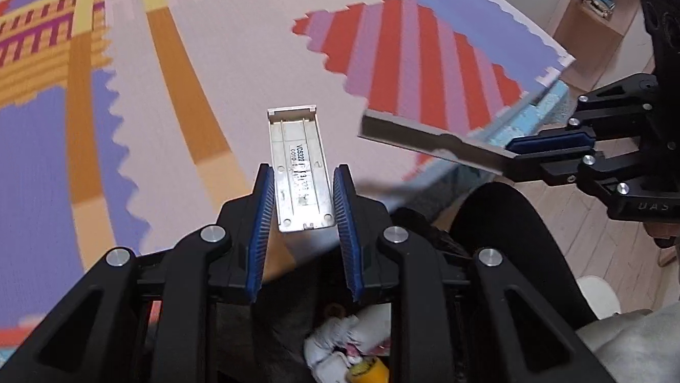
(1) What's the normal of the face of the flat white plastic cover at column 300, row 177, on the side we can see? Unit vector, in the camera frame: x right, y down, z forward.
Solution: x=0.07, y=-0.37, z=-0.93
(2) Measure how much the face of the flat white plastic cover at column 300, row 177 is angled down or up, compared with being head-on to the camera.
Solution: up by 24 degrees
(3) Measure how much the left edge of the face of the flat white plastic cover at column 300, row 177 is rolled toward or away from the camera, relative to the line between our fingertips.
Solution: away by 3 degrees
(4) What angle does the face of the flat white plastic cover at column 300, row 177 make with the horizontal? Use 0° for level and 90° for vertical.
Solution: 9 degrees
